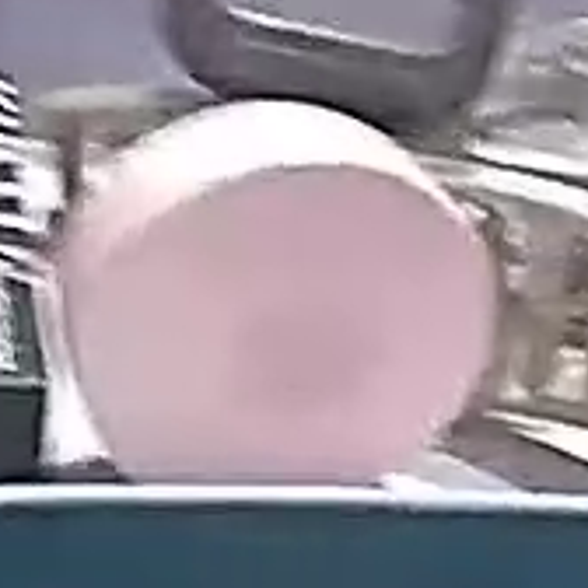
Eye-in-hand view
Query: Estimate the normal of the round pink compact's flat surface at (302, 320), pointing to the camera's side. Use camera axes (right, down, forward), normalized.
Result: x=0.32, y=0.36, z=-0.88
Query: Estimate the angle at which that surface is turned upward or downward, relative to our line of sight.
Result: 23° down
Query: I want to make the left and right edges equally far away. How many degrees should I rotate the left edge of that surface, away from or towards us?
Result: Turn it 20° away from us
